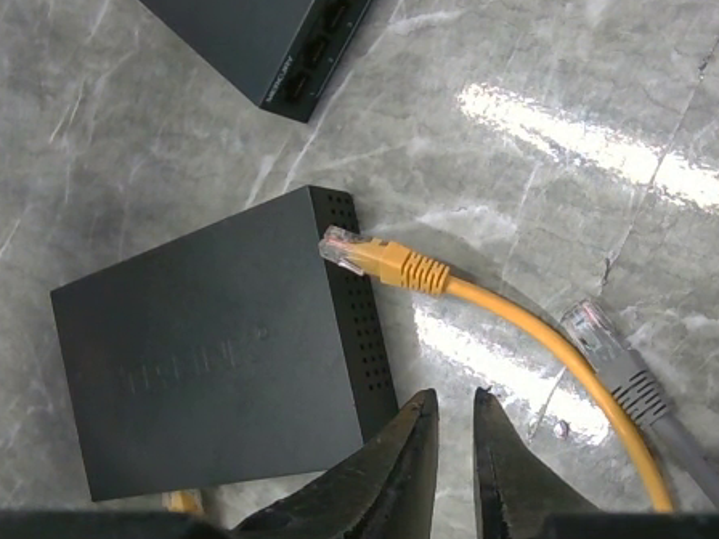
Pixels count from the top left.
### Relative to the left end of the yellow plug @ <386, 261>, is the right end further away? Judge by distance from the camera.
No.

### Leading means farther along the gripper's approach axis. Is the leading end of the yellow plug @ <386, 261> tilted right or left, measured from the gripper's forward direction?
Left.

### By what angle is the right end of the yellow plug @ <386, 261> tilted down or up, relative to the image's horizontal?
Down by 18 degrees.

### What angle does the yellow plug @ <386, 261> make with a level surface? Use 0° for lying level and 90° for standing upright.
18 degrees.

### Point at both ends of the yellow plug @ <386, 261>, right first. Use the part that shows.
<448, 281> and <321, 241>

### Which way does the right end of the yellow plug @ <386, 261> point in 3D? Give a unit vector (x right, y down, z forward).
(0.91, 0.29, -0.29)

